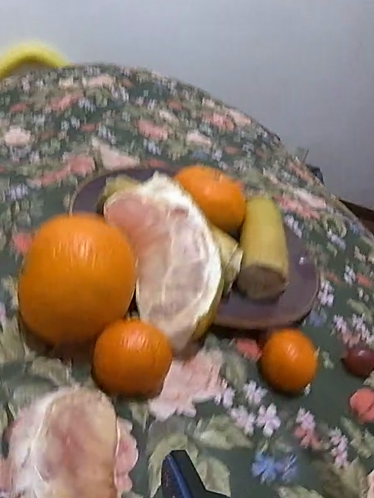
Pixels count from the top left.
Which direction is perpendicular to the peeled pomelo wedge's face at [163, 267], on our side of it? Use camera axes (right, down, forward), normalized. [-0.20, -0.58, -0.79]
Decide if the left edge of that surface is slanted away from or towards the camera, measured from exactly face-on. away from the camera
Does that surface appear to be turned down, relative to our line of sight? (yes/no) no
